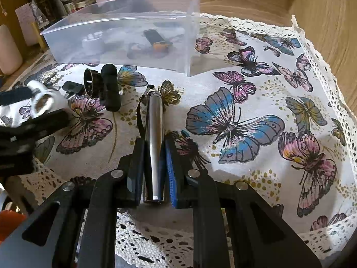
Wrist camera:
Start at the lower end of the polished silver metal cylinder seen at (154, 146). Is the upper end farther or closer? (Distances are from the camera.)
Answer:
farther
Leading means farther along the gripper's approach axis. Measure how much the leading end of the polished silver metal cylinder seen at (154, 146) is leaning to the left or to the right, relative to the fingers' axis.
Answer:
0°
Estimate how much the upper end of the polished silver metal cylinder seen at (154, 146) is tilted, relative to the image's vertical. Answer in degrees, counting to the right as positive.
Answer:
0
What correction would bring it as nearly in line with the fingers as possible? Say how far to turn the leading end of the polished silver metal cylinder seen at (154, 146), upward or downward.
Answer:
turn it down by 33°
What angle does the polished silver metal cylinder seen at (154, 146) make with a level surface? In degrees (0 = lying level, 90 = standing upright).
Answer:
0°
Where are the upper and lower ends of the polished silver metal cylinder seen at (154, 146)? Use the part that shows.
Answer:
(154, 90) and (155, 202)
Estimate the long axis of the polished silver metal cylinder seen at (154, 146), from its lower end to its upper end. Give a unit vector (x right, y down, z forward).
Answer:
x=-0.09, y=-0.85, z=0.51
